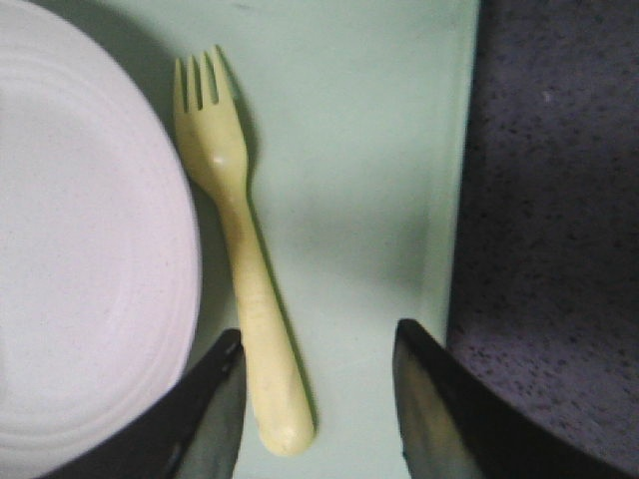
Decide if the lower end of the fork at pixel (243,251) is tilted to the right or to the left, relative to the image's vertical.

right

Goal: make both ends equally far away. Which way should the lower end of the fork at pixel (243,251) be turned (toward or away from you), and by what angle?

turn it toward me by 4 deg

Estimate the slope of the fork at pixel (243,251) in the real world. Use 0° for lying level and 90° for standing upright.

1 deg

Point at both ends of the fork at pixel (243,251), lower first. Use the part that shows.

(295,454) and (190,51)

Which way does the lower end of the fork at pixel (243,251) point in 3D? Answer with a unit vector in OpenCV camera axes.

[0.24, 0.97, 0.08]

